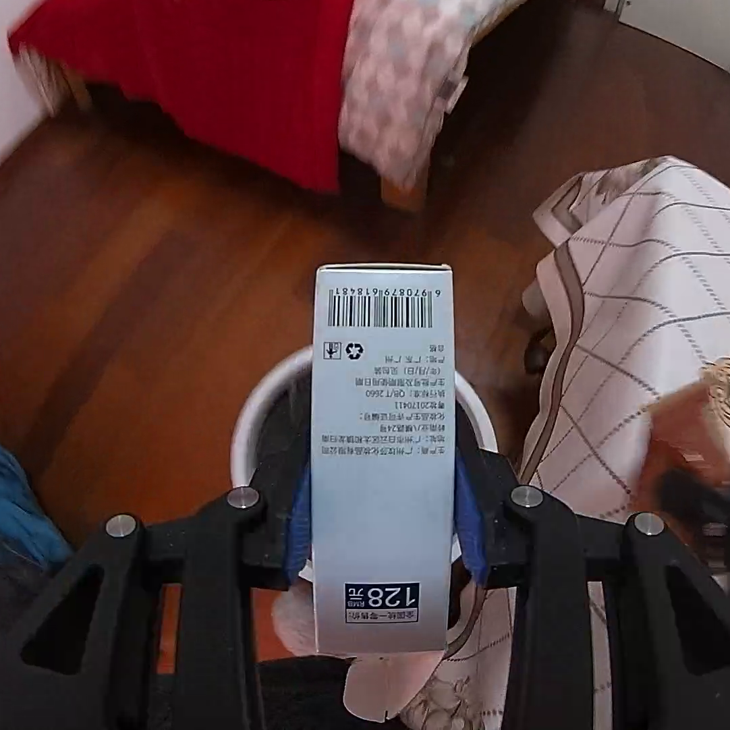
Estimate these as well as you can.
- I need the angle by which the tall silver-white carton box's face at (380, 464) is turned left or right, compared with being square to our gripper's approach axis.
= 1° right
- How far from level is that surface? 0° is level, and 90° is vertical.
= 14°
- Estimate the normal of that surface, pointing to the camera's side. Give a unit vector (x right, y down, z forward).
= x=-0.01, y=-0.10, z=-1.00
